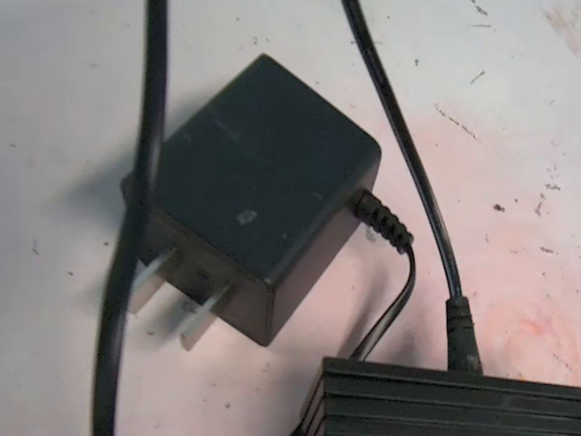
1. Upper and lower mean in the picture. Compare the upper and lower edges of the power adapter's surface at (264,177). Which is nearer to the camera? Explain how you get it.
Normal (right, down, forward): [0.09, -0.64, -0.76]
Result: The lower edge
